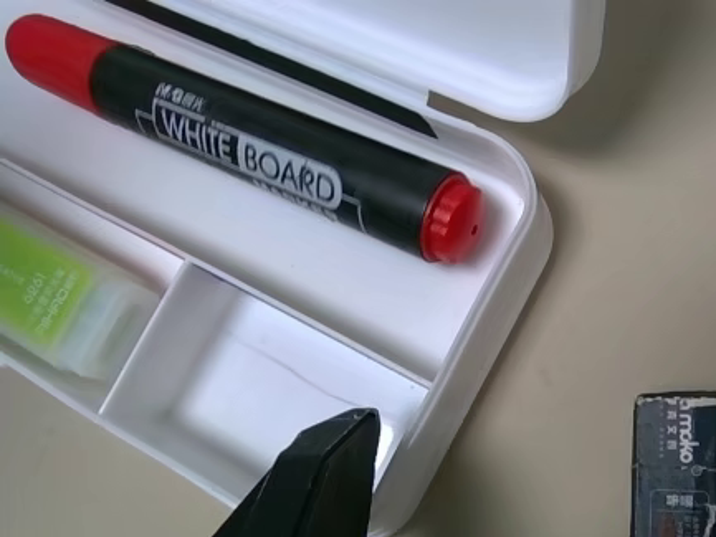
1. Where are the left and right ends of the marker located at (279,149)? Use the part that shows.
(7,32) and (480,235)
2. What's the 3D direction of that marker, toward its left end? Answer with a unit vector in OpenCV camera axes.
x=-0.79, y=-0.36, z=0.49
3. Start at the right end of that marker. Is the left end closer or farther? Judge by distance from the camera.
Farther.
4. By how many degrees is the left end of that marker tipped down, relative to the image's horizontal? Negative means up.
-23
